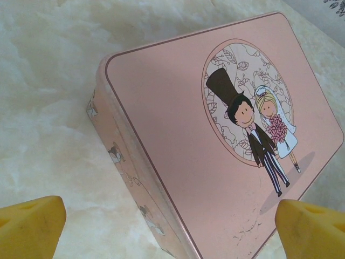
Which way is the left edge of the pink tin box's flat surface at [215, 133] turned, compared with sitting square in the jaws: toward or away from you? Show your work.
Normal (right, down, forward): x=0.48, y=-0.21, z=-0.85
Line between the fingertips: x=1.00, y=0.01, z=0.01
Result: toward
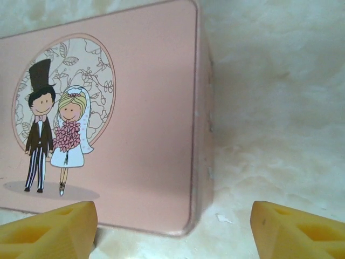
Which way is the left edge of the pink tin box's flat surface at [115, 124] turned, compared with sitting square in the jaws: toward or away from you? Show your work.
Normal (right, down, forward): x=-0.32, y=-0.18, z=-0.93
Line between the fingertips: x=1.00, y=0.00, z=0.00
Result: away
